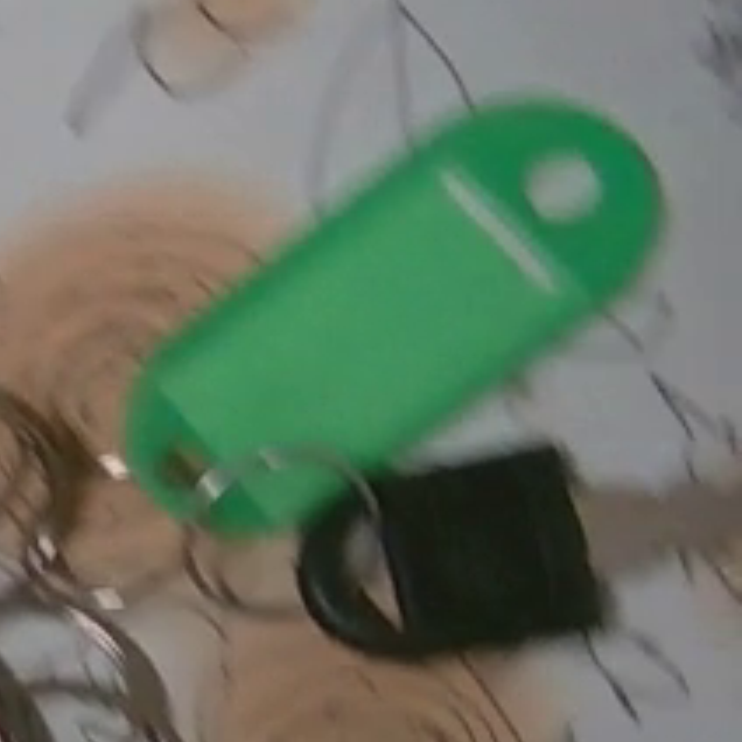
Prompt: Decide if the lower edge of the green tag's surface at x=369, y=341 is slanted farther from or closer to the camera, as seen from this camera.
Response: Closer

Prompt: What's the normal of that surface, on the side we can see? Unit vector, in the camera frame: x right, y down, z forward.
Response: (0.08, -0.32, -0.94)

